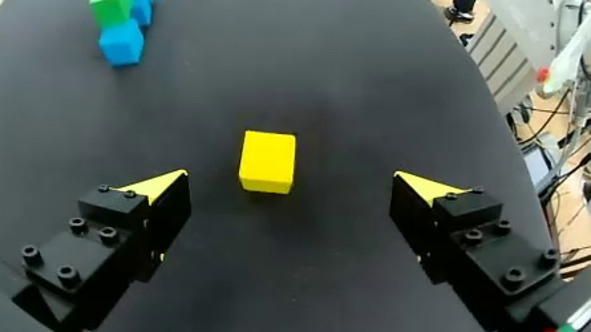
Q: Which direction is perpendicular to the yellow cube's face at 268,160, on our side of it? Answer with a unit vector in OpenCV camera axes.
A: (0.10, -0.27, -0.96)
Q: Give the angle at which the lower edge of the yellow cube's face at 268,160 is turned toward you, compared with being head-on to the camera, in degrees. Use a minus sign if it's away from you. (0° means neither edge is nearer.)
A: 17
